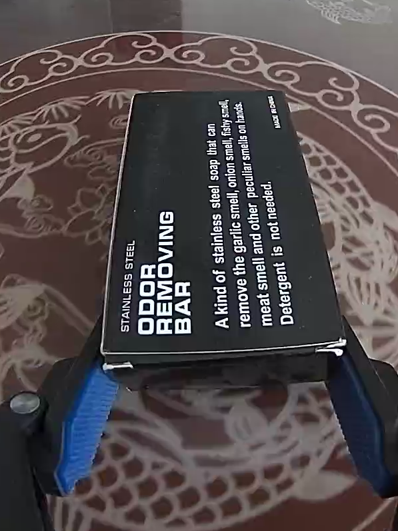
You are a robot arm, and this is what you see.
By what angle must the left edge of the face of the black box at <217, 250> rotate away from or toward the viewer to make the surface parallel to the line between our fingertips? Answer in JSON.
{"turn": "away", "degrees": 1}

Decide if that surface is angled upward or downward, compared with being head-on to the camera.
up

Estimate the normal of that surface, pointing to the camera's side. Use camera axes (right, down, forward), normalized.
[-0.02, -0.53, -0.85]

